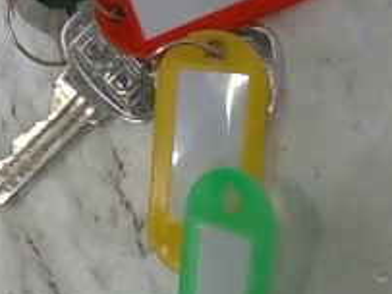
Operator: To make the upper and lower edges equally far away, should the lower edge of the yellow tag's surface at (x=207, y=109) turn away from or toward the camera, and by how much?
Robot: turn it 5 degrees away from the camera
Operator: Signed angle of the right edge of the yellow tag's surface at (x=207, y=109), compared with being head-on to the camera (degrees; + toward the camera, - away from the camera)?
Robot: 8
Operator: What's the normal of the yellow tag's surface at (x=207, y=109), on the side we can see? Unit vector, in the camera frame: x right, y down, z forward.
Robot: (-0.15, -0.03, -0.99)
